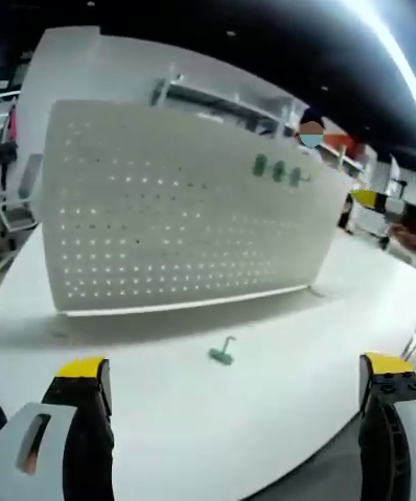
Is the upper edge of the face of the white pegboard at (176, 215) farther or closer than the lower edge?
closer
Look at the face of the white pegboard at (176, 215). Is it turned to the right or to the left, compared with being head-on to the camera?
right
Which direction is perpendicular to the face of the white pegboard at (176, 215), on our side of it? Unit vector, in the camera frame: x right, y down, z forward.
[0.41, 0.43, -0.80]
